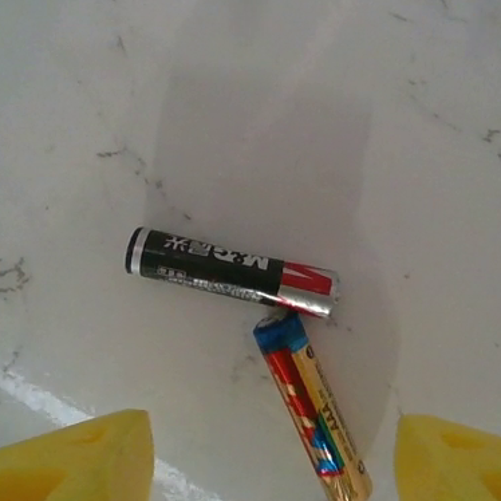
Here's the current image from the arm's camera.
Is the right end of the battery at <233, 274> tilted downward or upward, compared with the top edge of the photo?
downward

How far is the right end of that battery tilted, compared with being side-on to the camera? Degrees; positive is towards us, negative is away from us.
4

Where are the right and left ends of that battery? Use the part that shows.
<337, 297> and <127, 250>

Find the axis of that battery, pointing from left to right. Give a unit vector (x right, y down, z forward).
x=0.97, y=0.22, z=-0.04

